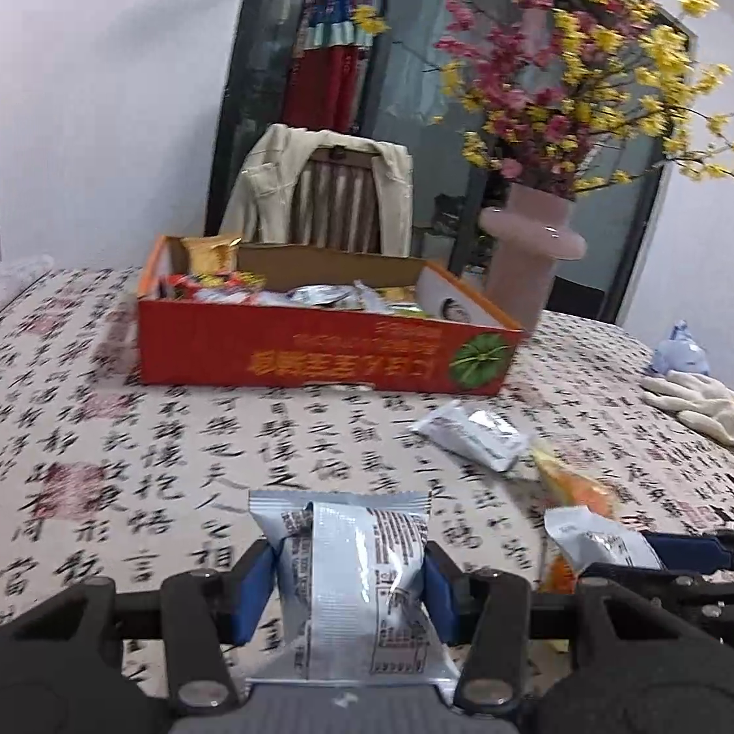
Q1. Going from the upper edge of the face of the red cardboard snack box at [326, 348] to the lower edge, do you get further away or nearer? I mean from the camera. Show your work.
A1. Normal (right, down, forward): x=0.28, y=0.50, z=-0.82
Result: further away

